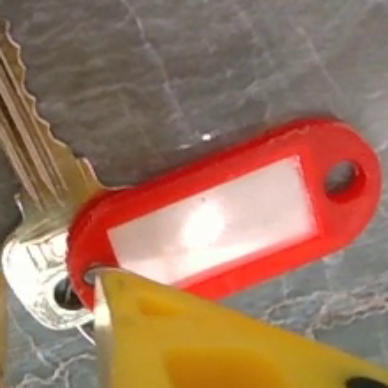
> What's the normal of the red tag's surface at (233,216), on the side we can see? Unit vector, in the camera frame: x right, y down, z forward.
[0.28, 0.44, -0.85]
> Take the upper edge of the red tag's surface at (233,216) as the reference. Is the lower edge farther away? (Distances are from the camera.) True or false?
True.
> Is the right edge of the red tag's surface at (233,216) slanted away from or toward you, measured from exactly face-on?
Away.
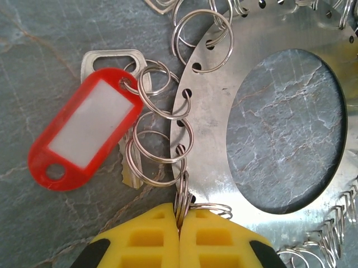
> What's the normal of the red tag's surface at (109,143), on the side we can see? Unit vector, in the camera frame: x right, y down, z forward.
[0.34, 0.10, -0.94]
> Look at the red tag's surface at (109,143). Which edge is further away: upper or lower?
Lower.
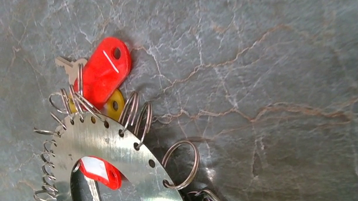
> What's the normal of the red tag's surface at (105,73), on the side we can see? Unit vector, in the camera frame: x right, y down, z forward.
[-0.53, 0.15, -0.83]
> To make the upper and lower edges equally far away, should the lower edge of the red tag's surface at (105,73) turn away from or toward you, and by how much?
Turn it 7° toward me.
